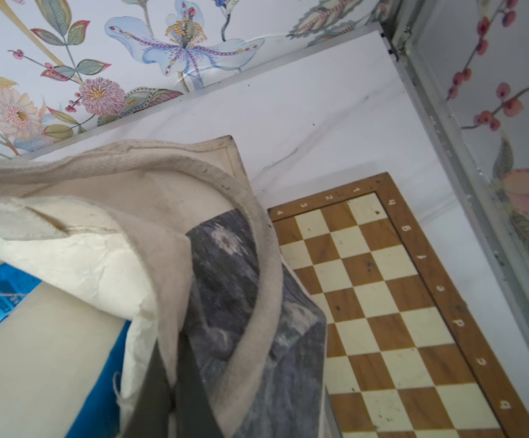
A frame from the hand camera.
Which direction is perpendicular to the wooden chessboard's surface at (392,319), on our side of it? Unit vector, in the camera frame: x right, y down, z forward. (-0.07, -0.28, -0.96)
